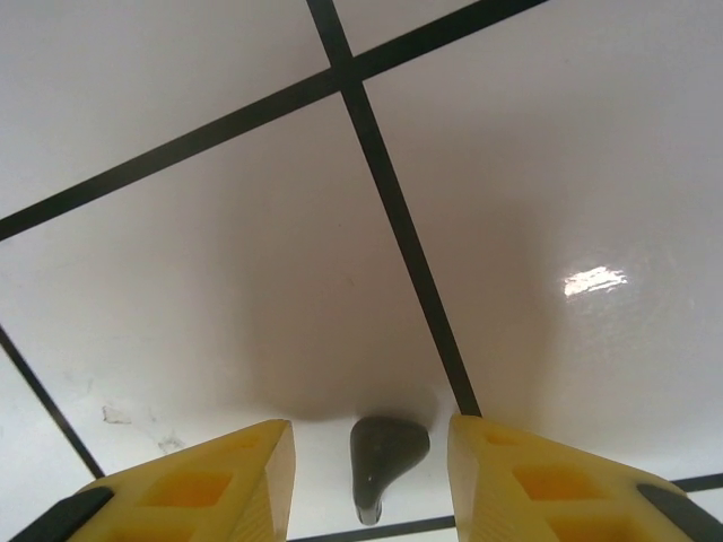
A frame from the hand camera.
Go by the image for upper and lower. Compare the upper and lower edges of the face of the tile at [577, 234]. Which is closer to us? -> upper
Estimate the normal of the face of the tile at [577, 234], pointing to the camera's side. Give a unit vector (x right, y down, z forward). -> x=-0.15, y=0.35, z=-0.92
